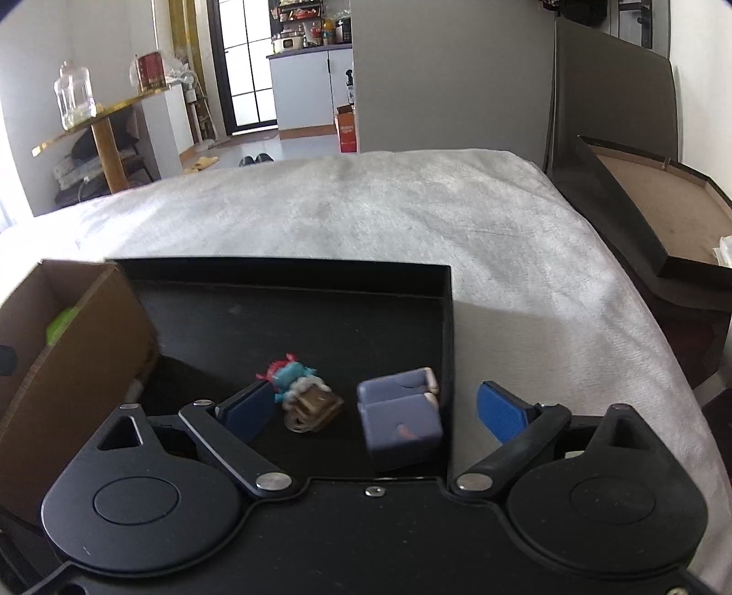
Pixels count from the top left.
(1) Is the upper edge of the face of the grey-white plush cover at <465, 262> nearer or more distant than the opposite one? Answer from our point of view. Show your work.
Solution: Normal (right, down, forward): [-0.11, -0.76, -0.64]
Result: More distant.
